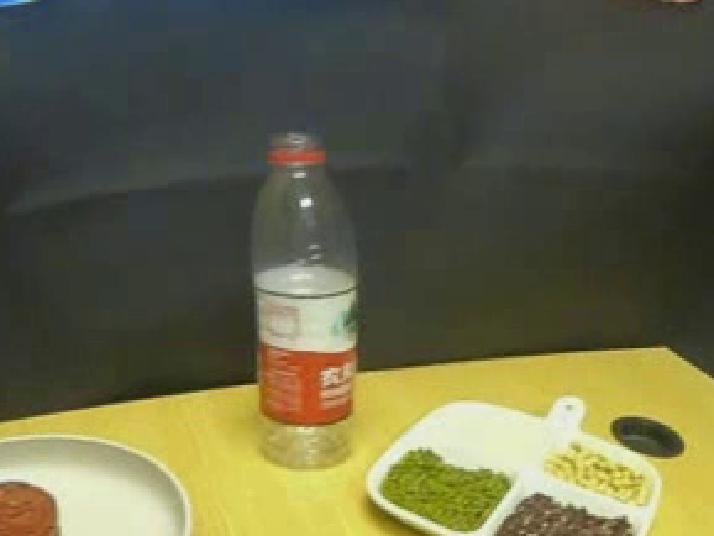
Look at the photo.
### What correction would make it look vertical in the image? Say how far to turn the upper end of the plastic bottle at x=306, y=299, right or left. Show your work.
Ends: upper x=296, y=134; lower x=305, y=466
Result: Turn it 2° right.

